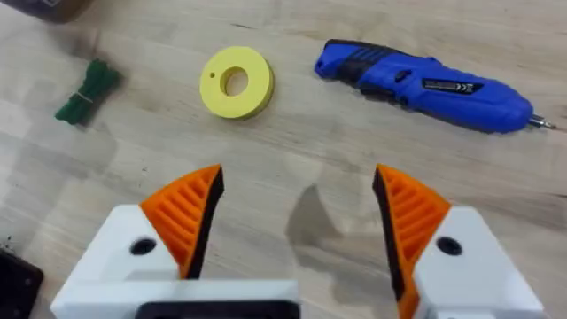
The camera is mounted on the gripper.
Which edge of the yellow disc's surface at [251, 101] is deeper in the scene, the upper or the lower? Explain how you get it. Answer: Normal (right, down, forward): x=-0.26, y=-0.12, z=-0.96
Result: the upper edge
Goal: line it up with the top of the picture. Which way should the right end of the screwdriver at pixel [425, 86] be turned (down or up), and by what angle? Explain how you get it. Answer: Ends: right [553, 131]; left [320, 50]
Result: turn it up by 19 degrees
